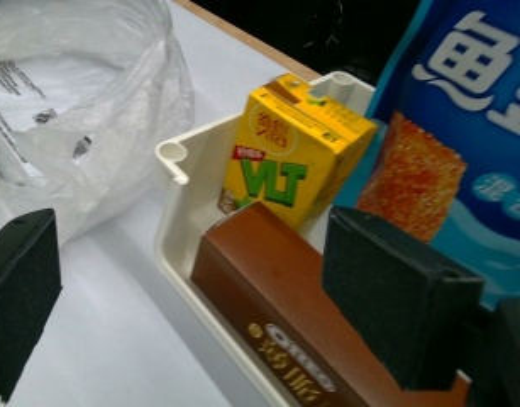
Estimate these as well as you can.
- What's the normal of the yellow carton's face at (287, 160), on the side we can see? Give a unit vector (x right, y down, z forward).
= x=-0.62, y=0.47, z=-0.62
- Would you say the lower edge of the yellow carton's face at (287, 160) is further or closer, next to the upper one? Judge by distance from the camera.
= Further.
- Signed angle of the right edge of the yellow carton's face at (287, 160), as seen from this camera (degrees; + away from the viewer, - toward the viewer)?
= -39
